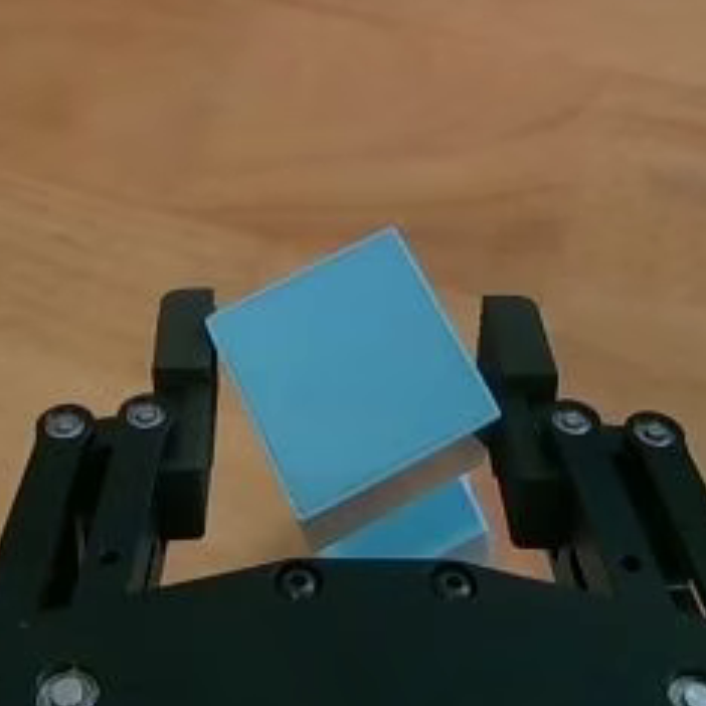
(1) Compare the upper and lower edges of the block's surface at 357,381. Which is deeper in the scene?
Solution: upper
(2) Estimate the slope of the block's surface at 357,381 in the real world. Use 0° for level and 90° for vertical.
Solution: 8 deg
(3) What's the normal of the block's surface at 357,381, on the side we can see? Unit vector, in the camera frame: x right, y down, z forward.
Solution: x=0.00, y=-0.28, z=-0.96
